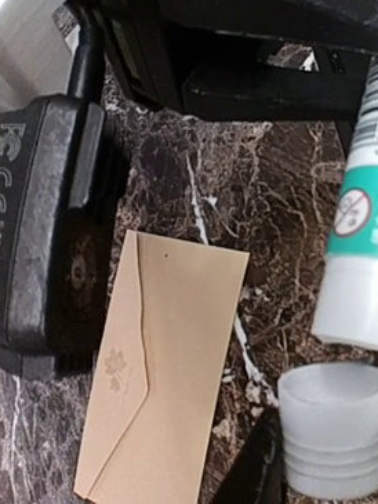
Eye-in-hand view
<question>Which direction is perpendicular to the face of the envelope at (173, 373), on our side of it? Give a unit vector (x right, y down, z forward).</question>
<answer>x=-0.52, y=-0.23, z=-0.82</answer>
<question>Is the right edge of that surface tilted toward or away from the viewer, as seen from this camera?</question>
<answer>toward the viewer</answer>
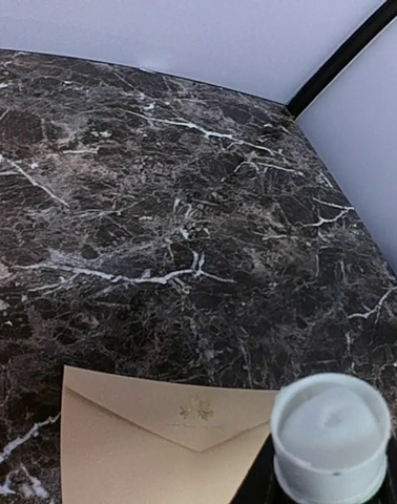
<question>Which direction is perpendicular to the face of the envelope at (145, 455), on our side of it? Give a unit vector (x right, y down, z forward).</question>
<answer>x=0.42, y=-0.52, z=-0.74</answer>
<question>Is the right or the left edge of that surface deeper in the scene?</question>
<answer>the right edge</answer>
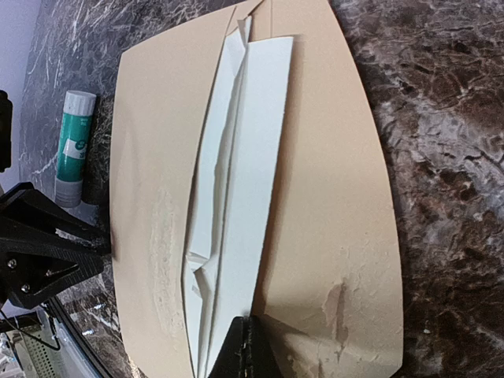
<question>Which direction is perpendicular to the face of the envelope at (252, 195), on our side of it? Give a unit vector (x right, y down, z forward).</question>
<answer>x=-0.57, y=0.06, z=-0.82</answer>
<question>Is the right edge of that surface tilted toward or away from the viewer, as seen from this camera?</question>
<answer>toward the viewer</answer>
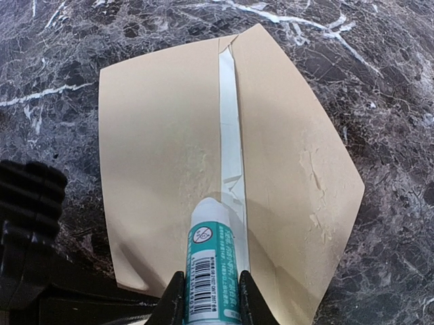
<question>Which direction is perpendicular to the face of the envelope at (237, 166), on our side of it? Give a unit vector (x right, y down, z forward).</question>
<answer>x=-0.14, y=-0.10, z=-0.98</answer>
